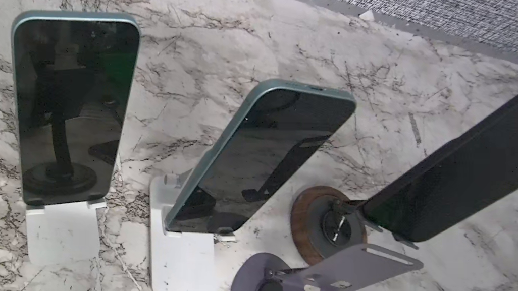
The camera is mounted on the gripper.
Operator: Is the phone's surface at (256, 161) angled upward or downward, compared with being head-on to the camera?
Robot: downward
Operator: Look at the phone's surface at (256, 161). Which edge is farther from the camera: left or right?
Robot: the right edge
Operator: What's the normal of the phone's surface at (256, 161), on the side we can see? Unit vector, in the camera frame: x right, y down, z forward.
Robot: x=0.37, y=0.73, z=-0.57
